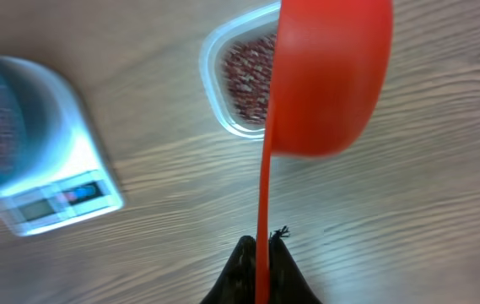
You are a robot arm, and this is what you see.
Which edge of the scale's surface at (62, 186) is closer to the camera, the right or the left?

Right

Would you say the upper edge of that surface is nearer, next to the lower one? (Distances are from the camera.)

Yes

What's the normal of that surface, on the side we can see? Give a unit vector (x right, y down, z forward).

x=-0.12, y=0.30, z=-0.95

